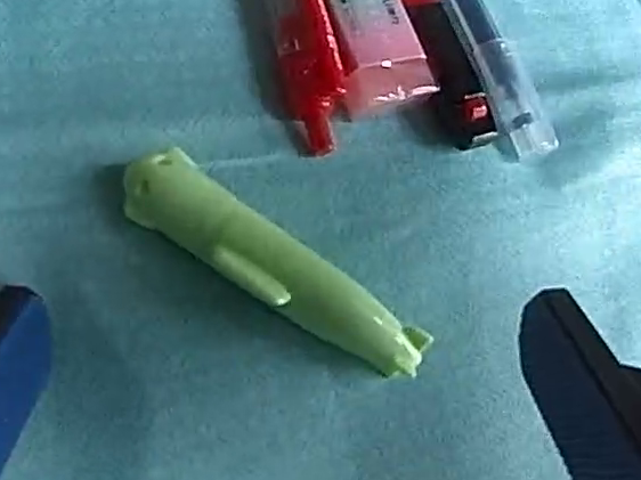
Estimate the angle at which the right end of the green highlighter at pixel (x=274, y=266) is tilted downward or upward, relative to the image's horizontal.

34° down.

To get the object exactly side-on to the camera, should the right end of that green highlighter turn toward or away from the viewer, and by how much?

Turn it 11° toward the viewer.

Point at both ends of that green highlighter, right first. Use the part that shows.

(x=421, y=363) and (x=130, y=163)

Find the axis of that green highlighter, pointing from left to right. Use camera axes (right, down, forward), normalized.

[0.80, 0.56, 0.21]

